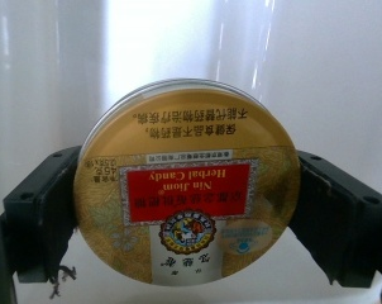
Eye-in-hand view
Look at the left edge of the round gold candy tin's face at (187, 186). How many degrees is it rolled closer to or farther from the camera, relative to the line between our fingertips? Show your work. Normal (right, down, forward): (0.17, 0.34, -0.92)
Line between the fingertips: (0.99, 0.01, 0.14)
Result: Closer by 3°
